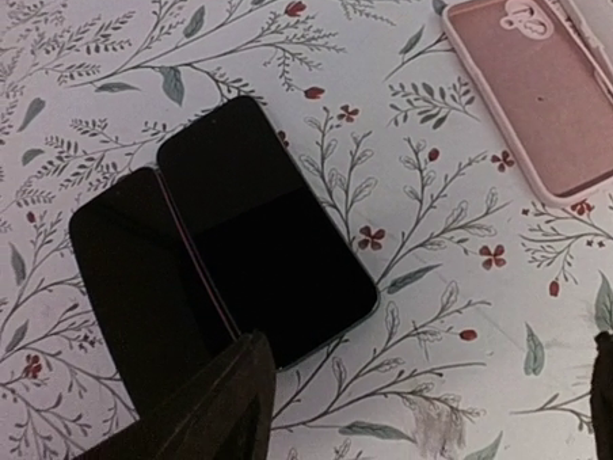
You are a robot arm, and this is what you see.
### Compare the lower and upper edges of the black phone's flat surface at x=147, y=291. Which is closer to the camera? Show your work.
Normal (right, down, forward): (-0.19, -0.27, -0.94)
Result: Lower

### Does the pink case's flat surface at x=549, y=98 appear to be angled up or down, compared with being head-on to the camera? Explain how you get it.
Normal (right, down, forward): (-0.22, -0.28, -0.93)
Result: Up

